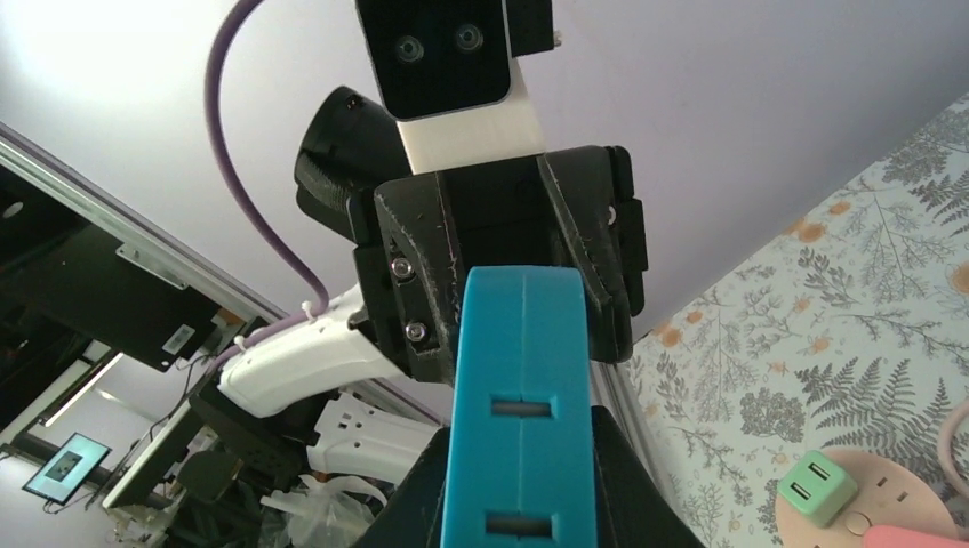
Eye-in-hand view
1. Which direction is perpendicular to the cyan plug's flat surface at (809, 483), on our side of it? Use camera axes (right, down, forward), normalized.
x=-0.64, y=-0.56, z=-0.54
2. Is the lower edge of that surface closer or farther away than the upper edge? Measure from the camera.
closer
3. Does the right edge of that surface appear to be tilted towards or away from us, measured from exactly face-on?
towards
